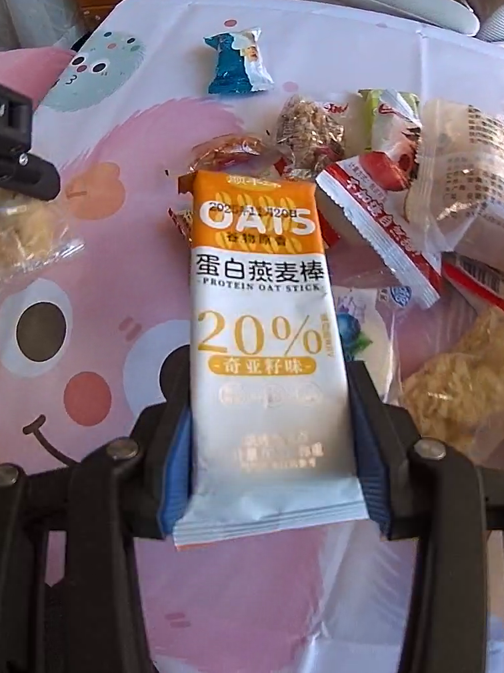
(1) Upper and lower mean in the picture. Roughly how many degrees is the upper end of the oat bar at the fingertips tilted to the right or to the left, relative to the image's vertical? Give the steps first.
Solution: Ends: upper (252, 165); lower (286, 543)
Result: 5 deg left.
